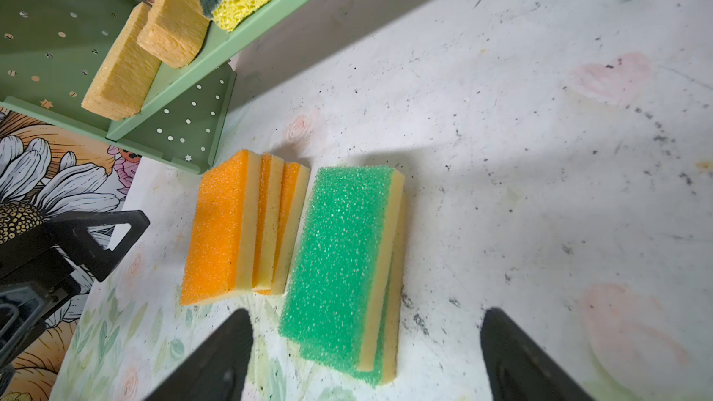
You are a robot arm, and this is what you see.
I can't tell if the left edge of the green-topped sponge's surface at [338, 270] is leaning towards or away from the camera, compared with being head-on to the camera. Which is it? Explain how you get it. Normal (right, down, forward): x=-0.58, y=-0.27, z=-0.77
Result: away
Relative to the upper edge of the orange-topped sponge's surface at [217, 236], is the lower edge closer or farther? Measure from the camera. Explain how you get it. Normal (right, down, forward): x=-0.59, y=-0.26, z=-0.77
Result: closer
